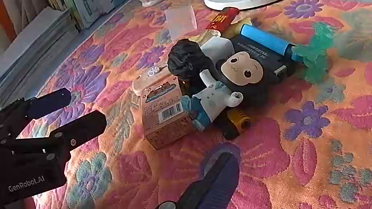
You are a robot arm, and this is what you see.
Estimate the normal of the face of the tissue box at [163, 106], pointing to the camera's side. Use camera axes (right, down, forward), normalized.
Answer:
(-0.42, -0.66, -0.62)
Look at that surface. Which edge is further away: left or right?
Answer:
The left edge.
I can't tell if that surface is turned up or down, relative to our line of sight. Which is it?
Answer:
Up.
